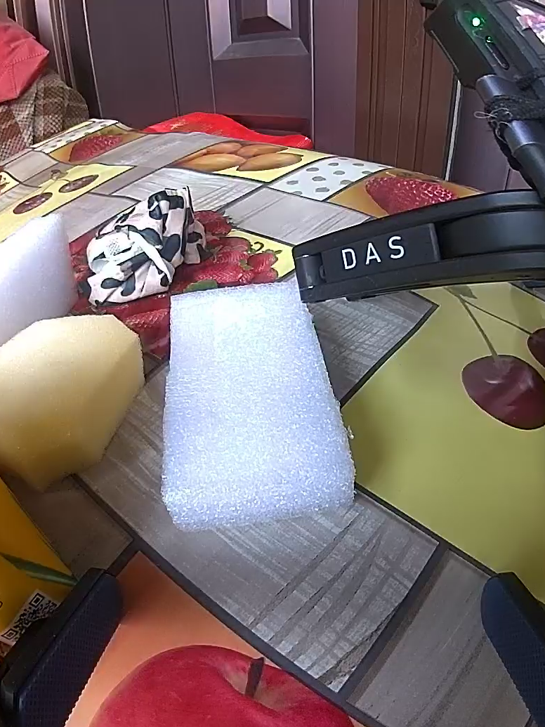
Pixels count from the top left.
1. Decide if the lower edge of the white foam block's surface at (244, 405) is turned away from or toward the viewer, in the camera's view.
Toward the viewer
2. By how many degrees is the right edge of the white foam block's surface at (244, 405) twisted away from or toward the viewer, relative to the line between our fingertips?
2° toward the viewer
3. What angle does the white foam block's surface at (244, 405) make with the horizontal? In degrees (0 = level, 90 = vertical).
1°
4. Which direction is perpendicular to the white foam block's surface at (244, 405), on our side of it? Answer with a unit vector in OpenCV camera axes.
(-0.06, -0.70, -0.71)
